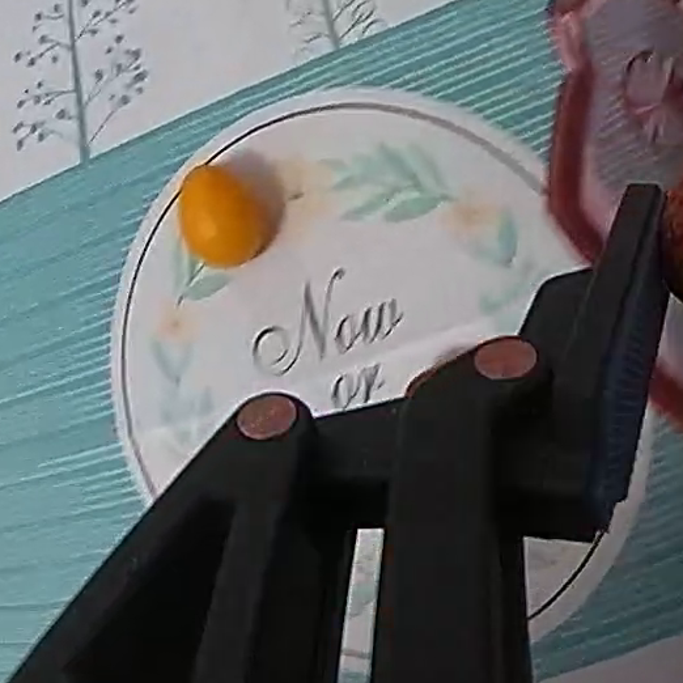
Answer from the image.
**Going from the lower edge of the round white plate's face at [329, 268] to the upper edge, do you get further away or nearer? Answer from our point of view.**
further away

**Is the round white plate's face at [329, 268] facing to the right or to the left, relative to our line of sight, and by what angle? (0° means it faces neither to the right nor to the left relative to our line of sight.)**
left by 25 deg

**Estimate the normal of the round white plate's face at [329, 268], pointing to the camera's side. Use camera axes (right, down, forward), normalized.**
(-0.40, -0.07, -0.91)

